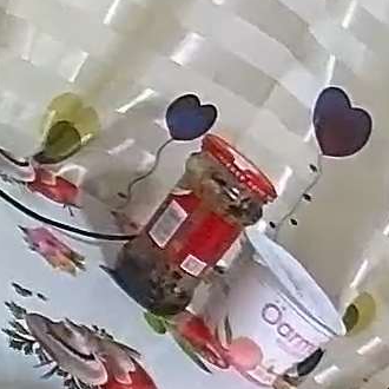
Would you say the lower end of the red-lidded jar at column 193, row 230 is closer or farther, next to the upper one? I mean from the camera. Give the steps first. Ends: lower column 135, row 298; upper column 249, row 160
Axis, upper to lower (right, down, forward): (-0.63, 0.75, 0.21)
Result: farther
